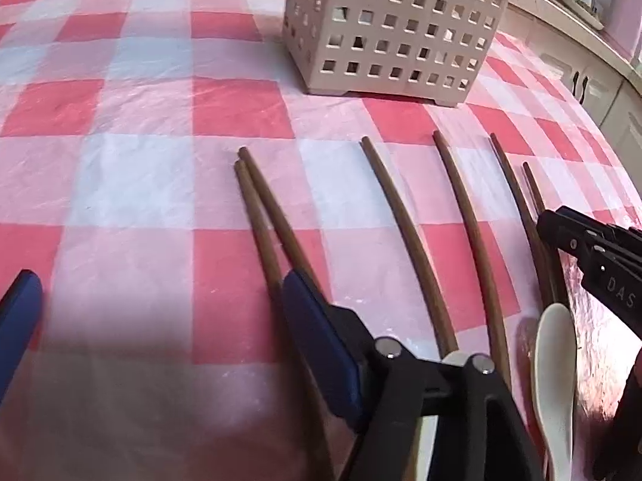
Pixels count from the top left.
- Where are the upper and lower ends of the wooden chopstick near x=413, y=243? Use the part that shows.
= x=363, y=138 and x=450, y=353
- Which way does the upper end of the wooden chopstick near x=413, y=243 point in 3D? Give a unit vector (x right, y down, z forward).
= x=-0.28, y=-0.85, z=0.45
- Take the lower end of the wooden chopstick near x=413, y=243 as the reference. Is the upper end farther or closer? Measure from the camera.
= Farther
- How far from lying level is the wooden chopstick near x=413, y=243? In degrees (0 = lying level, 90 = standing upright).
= 1 degree
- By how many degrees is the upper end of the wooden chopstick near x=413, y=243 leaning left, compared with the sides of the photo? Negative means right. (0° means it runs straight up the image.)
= 22
